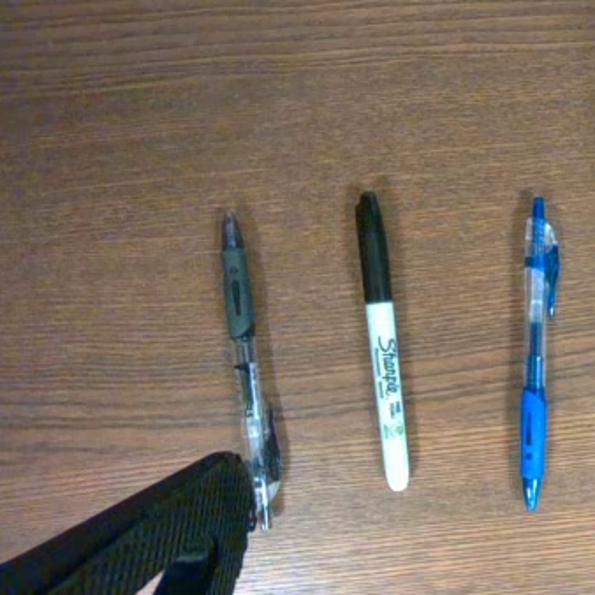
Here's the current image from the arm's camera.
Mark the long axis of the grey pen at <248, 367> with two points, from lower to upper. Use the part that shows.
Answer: <273, 526> and <225, 212>
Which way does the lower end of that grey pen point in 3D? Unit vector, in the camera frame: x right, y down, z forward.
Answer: [0.15, 0.99, -0.03]
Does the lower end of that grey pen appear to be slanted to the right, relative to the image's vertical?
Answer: Yes.
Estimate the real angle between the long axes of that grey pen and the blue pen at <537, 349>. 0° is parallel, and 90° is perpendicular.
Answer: 12 degrees.
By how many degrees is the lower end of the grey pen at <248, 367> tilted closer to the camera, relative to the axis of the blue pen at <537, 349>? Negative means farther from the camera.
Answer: 2
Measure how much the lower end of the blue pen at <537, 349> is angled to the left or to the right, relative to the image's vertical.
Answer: Left by 3 degrees.
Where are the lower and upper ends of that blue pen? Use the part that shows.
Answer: <528, 509> and <544, 198>
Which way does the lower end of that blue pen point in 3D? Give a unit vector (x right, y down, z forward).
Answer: [-0.07, 1.00, -0.01]
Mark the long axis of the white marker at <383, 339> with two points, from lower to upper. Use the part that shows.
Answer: <400, 490> and <366, 192>
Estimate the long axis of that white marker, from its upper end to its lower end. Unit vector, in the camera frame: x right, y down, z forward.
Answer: [0.11, 0.99, -0.02]
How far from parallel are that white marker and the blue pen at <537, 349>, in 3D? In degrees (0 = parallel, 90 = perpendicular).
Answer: 10 degrees.
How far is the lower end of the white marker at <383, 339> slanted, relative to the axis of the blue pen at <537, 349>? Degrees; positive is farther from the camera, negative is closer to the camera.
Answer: 1
